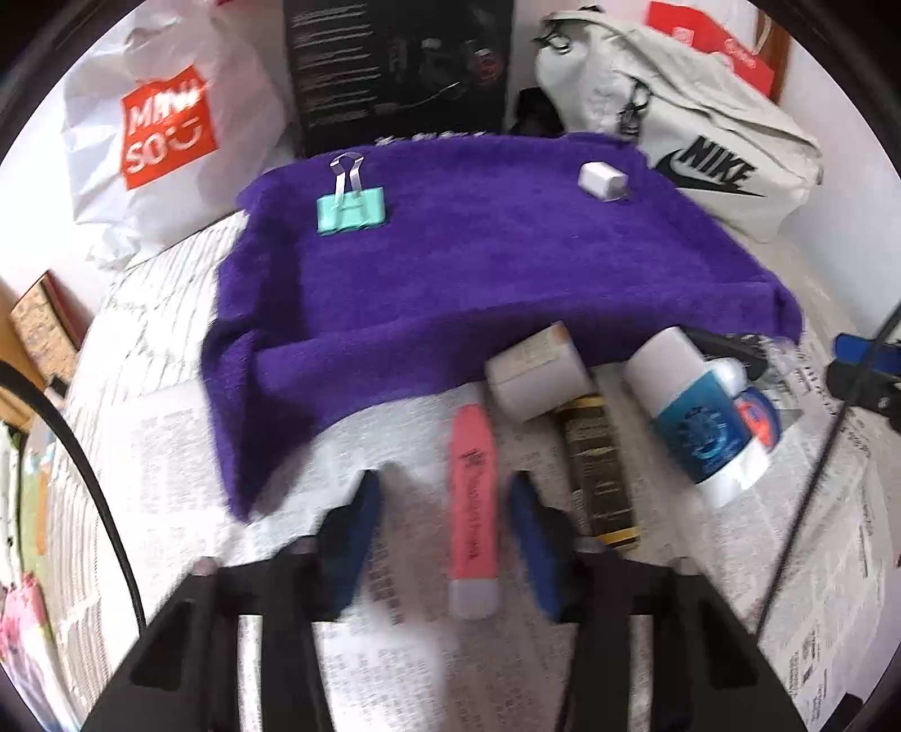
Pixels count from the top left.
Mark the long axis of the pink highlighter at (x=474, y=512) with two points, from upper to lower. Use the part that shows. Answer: (x=474, y=404) and (x=472, y=619)
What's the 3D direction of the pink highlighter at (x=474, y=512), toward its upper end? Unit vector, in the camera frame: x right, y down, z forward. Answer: x=0.02, y=-0.86, z=0.52
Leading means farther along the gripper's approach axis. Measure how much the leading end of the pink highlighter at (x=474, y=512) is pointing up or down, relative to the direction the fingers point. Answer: 48 degrees up
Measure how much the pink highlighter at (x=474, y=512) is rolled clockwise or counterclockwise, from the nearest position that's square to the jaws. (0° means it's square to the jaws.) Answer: 2 degrees clockwise
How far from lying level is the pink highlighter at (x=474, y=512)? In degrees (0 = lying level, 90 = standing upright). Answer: 3 degrees
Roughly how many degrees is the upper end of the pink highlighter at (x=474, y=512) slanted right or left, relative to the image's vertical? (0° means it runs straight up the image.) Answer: 1 degree right
